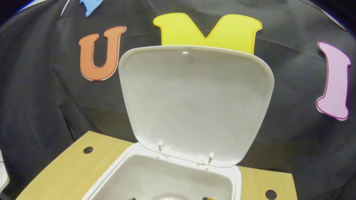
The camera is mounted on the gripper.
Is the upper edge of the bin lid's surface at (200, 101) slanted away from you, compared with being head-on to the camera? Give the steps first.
Normal (right, down, forward): (-0.33, 0.40, -0.85)
Result: No.

